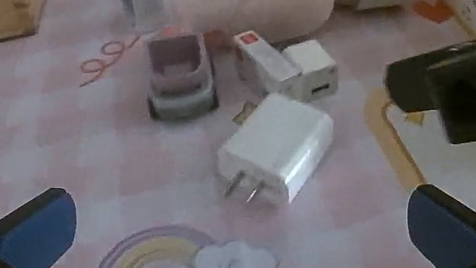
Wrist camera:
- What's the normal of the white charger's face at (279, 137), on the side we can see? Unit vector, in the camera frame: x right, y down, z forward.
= [-0.05, -0.65, -0.75]
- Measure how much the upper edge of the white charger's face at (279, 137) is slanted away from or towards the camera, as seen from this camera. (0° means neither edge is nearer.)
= Away by 41 degrees.
